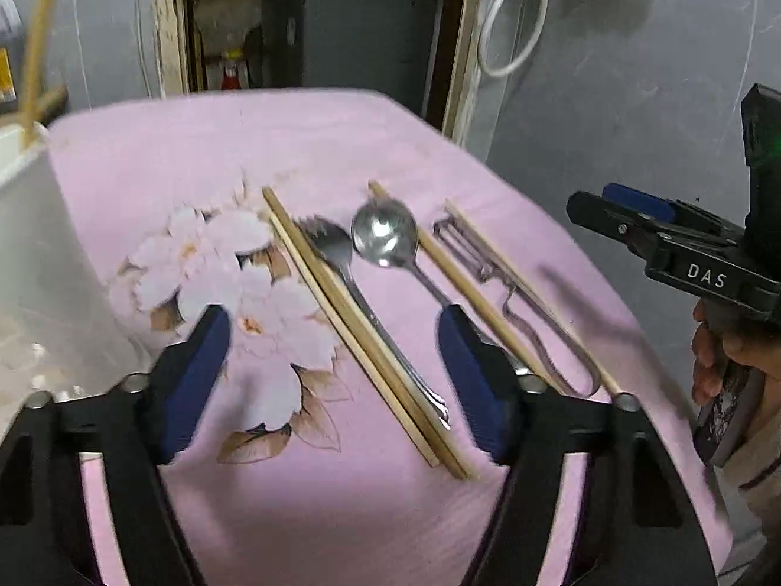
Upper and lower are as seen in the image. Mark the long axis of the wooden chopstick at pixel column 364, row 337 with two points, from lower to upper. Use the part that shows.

column 469, row 479 and column 263, row 188

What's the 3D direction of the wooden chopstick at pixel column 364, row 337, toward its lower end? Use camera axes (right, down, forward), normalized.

[0.57, 0.69, -0.44]

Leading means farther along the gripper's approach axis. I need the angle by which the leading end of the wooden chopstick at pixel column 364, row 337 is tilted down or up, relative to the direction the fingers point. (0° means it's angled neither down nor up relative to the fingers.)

up by 25°

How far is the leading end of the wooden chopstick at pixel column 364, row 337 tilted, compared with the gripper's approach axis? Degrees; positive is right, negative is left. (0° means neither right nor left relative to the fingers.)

-30

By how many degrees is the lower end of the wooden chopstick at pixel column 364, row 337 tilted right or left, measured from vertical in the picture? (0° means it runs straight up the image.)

right by 35°

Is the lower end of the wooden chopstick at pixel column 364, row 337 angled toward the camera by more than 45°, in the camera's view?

no

